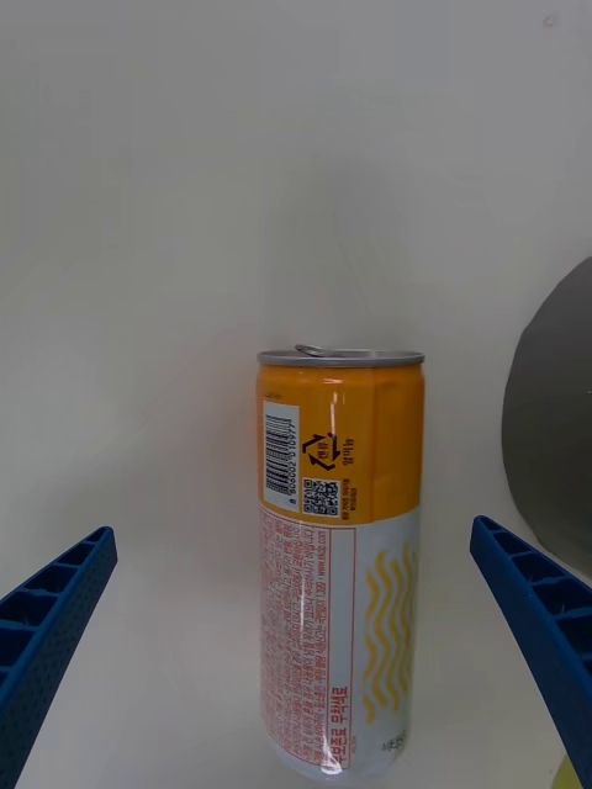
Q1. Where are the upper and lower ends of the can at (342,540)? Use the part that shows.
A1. (351,347) and (329,781)

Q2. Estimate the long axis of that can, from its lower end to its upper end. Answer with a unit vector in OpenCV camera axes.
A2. x=0.03, y=-0.99, z=-0.14

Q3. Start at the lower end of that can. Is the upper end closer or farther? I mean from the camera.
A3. Closer

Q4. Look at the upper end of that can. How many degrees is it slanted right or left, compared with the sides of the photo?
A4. 3° right

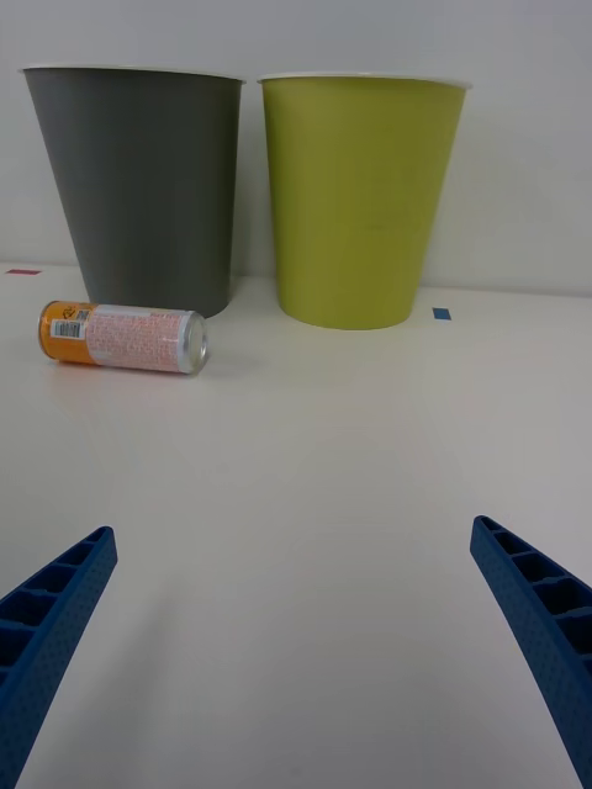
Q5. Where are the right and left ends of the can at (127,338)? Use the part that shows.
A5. (207,346) and (38,329)

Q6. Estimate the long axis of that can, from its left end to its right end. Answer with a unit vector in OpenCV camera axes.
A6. x=0.99, y=0.11, z=-0.11

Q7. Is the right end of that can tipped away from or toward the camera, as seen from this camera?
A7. Toward

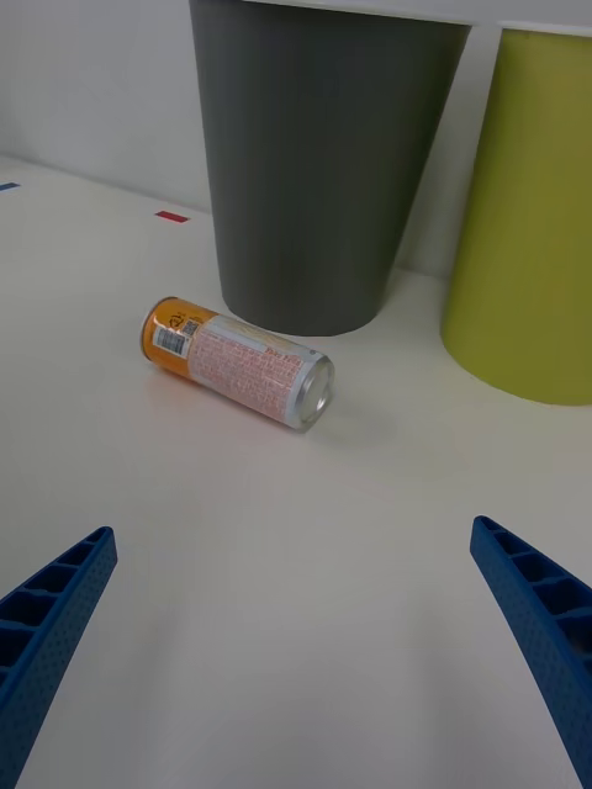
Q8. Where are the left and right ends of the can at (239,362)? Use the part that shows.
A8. (146,318) and (328,404)

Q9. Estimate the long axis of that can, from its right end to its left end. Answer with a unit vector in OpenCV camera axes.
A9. x=-0.85, y=-0.41, z=0.34

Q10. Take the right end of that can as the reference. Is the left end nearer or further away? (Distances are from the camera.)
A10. Further away

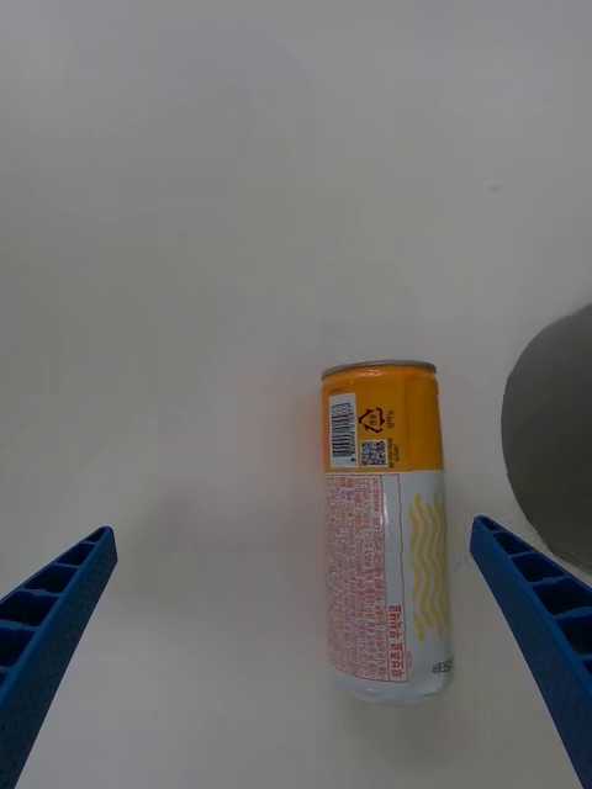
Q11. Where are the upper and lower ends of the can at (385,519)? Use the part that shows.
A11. (383,361) and (386,703)

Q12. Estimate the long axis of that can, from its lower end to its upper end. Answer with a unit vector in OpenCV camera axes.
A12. x=0.02, y=-0.99, z=0.16

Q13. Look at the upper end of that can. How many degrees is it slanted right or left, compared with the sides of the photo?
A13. 0°

